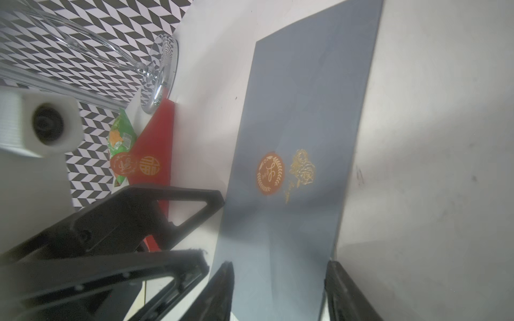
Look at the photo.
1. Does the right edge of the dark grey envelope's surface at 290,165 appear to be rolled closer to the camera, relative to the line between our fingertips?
Yes
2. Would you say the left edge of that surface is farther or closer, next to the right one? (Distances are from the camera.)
Farther
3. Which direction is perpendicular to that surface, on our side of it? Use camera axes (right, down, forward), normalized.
x=-0.71, y=-0.17, z=-0.68
